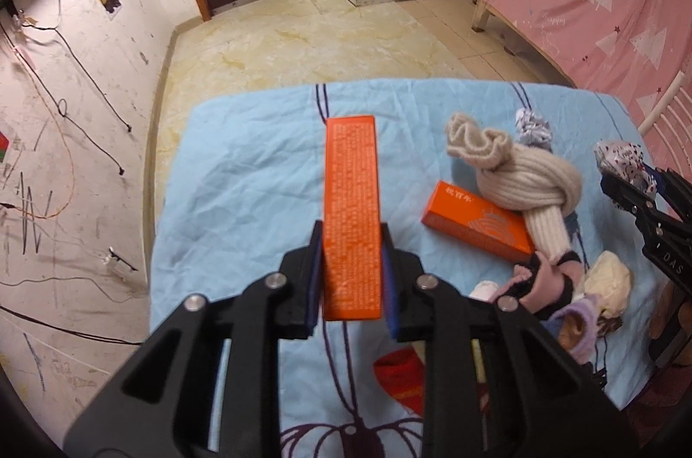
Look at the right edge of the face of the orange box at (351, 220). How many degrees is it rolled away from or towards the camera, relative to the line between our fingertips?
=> towards the camera by 5 degrees
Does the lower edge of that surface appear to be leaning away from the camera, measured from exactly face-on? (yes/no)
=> no
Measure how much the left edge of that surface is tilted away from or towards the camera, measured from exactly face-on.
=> away from the camera by 4 degrees
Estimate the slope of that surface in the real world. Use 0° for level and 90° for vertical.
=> 7 degrees
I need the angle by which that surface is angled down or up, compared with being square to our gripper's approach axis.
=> up by 38 degrees
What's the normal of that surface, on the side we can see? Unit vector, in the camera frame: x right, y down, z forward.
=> [-0.08, -0.18, -0.98]
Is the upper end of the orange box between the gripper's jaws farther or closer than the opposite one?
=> farther
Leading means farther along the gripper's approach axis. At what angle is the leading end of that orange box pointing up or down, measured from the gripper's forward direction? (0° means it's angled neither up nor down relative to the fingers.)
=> up by 52 degrees
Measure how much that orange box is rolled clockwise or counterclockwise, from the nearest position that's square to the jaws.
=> counterclockwise by 1 degree
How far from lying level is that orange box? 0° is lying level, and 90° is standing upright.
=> 6 degrees
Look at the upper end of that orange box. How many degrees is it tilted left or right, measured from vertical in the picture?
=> left by 1 degree
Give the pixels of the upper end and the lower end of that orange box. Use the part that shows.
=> (350, 115) and (354, 321)
